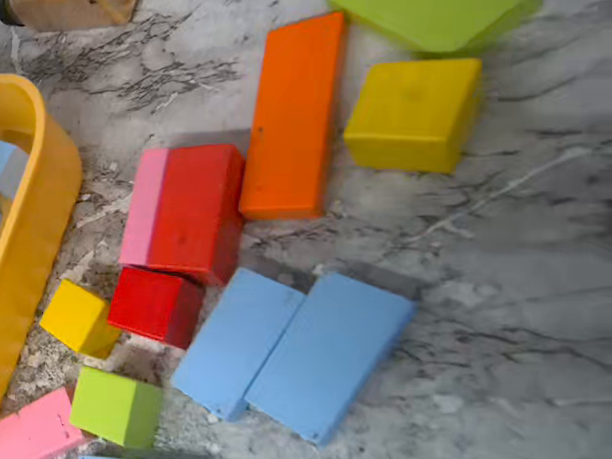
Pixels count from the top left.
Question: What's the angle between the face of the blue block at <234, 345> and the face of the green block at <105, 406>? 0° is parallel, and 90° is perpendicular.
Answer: 2°.

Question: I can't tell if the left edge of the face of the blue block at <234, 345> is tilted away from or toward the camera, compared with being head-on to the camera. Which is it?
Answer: Away.

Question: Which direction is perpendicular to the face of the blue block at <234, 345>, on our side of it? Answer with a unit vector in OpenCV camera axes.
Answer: (-0.21, -0.33, -0.92)

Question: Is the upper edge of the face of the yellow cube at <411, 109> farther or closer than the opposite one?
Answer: Farther.

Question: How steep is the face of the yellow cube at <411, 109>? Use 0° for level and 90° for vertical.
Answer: 2°.

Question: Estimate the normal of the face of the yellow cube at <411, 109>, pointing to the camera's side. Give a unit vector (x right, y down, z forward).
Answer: (-0.19, -0.31, -0.93)

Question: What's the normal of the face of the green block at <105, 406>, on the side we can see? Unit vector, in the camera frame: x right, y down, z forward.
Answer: (-0.20, -0.31, -0.93)

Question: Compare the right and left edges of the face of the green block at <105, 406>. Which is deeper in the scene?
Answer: Left.

